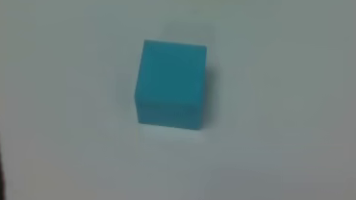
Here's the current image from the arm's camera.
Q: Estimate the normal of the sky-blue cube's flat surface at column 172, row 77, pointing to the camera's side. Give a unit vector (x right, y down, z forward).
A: (-0.05, -0.39, -0.92)
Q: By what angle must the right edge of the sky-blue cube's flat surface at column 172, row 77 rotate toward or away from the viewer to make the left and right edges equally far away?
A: turn it 4° away from the viewer
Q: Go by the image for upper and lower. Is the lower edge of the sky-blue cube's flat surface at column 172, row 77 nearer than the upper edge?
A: yes
